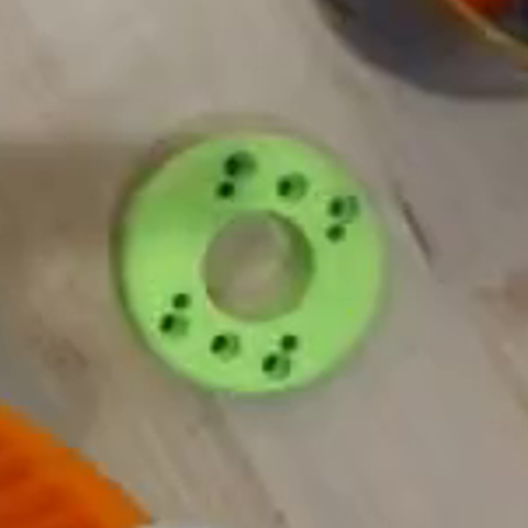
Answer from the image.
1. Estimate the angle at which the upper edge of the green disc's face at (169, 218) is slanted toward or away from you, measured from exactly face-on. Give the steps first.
Normal (right, down, forward): [0.32, 0.08, -0.94]
Result: 2° toward
